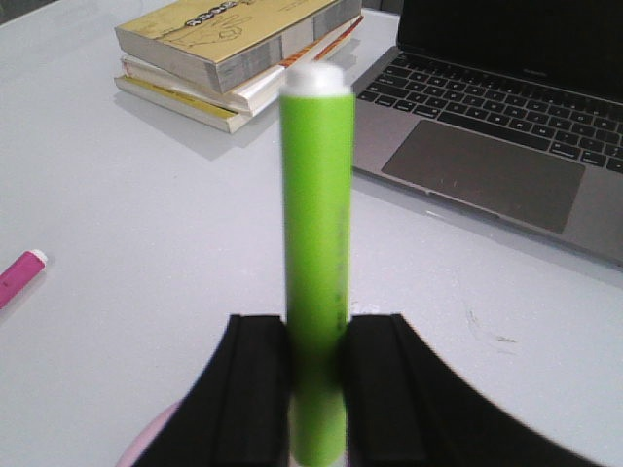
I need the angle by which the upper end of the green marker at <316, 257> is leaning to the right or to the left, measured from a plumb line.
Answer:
4° to the right
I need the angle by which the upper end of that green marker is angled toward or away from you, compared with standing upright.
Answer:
25° away from me
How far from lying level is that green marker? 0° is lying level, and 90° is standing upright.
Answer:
65°
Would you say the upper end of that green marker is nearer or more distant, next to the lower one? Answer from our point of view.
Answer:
Nearer
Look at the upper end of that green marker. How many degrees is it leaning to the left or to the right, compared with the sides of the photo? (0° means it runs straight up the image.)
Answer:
0°
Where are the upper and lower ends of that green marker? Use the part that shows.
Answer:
<317, 62> and <316, 466>
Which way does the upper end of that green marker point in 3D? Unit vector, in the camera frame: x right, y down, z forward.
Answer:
[0.00, -0.92, -0.39]
